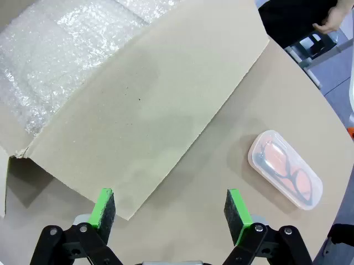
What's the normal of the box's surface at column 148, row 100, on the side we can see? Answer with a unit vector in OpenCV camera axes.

[0.59, 0.29, -0.76]

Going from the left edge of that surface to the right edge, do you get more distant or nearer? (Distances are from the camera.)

More distant.

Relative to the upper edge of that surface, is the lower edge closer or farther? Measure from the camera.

Farther.

